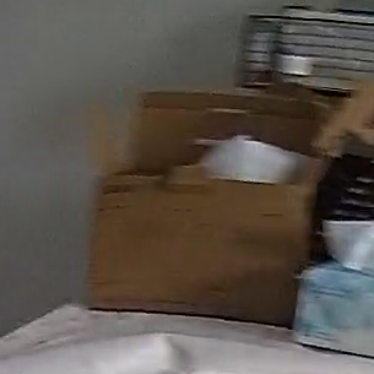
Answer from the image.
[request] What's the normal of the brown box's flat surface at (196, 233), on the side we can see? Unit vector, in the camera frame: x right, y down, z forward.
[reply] x=-0.23, y=0.03, z=-0.97
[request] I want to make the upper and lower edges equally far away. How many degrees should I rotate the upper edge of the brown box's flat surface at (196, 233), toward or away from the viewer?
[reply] Turn it away from the viewer by 6 degrees
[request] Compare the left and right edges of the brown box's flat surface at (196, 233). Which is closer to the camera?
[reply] The right edge
